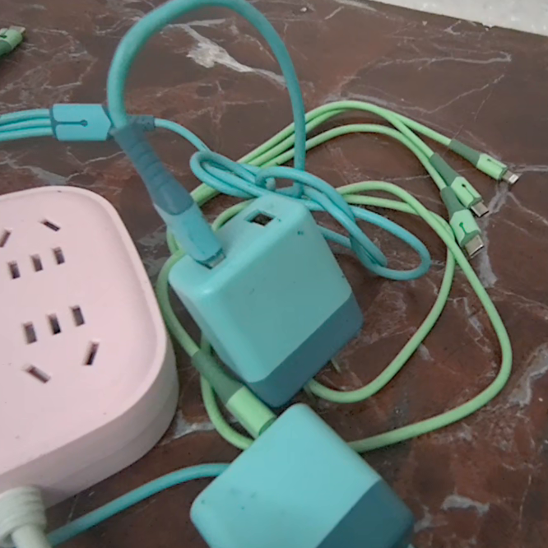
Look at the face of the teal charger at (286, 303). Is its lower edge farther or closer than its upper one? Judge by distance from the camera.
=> farther
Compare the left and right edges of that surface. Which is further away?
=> the right edge
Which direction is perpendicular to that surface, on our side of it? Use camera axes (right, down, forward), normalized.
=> [0.46, 0.20, -0.86]
